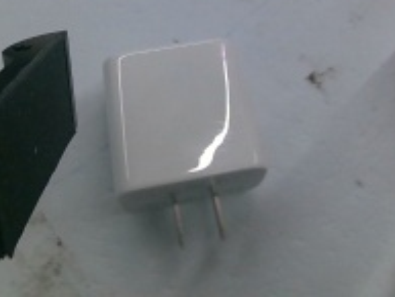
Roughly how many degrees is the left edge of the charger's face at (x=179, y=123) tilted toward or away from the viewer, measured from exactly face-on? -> 0 deg
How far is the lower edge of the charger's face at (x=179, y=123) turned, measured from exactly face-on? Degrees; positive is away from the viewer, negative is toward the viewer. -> -24
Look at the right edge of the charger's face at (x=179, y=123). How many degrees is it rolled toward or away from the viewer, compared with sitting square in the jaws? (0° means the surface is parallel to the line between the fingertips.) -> 2 deg away
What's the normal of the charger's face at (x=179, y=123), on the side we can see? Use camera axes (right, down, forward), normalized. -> [0.03, -0.36, -0.93]
